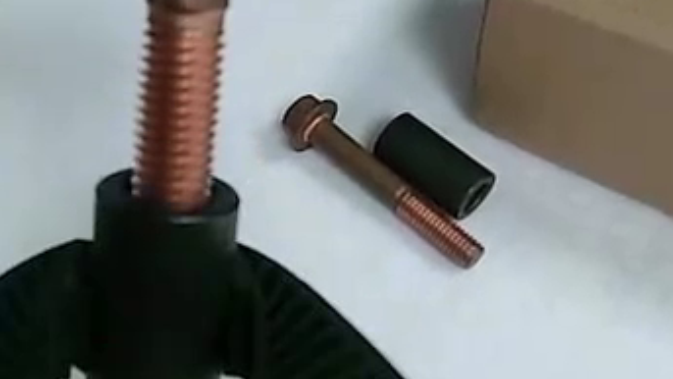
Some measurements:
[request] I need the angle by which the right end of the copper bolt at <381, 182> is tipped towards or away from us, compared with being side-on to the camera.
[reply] 17 degrees towards us
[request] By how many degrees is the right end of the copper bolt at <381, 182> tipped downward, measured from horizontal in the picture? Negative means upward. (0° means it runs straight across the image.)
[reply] 40
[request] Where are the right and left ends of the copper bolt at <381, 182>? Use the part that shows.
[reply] <477, 262> and <290, 106>
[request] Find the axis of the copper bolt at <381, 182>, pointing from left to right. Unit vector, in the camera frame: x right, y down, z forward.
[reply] (0.71, 0.63, -0.31)
